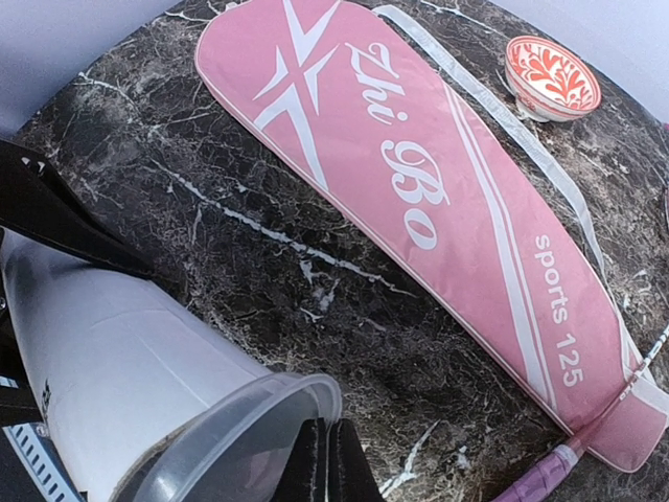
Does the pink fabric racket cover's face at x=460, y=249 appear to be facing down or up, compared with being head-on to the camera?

up

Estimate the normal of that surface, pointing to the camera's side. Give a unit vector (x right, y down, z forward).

(-0.05, -0.31, -0.95)

